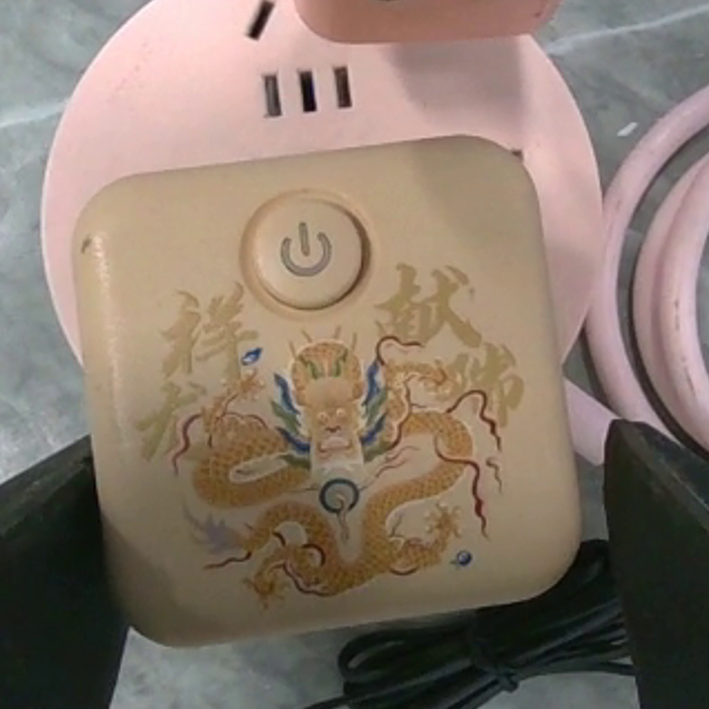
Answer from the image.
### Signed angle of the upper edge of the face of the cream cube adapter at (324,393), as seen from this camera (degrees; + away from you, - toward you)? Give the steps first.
Normal (right, down, forward): x=-0.02, y=-0.01, z=-1.00
Result: -2

